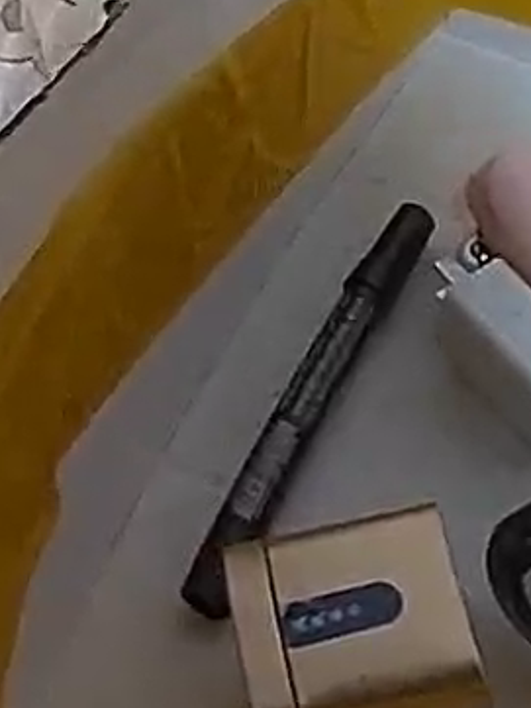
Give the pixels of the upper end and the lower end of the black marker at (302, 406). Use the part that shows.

(427, 209) and (193, 609)

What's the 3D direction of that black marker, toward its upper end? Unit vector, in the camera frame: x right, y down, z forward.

[0.51, -0.73, 0.45]

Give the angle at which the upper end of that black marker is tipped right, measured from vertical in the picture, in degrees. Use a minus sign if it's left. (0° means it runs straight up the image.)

30

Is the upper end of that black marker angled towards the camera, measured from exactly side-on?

No

